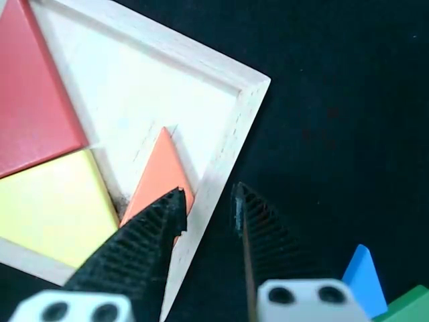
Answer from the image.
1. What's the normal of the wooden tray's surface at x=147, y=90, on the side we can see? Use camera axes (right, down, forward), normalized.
[0.06, 0.11, -0.99]
